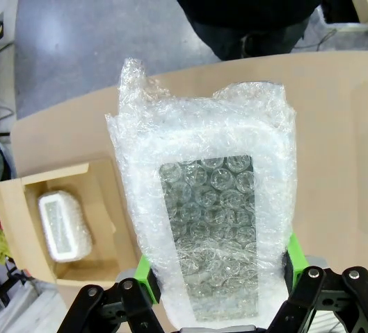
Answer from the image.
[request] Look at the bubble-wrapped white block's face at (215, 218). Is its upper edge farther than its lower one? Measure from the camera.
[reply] No.
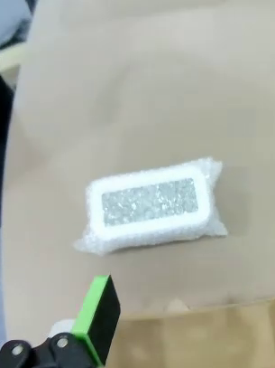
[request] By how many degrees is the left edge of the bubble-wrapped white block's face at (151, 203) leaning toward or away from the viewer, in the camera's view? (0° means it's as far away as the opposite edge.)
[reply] 10° away.
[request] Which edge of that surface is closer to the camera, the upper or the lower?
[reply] Lower.
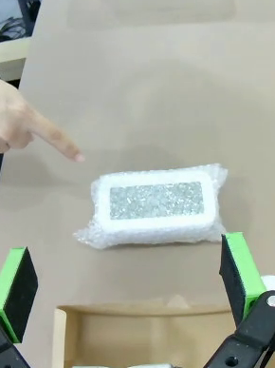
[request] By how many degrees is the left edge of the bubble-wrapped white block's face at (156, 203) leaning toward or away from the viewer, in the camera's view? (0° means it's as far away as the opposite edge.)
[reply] 2° away.
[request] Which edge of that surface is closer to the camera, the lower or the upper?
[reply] Lower.
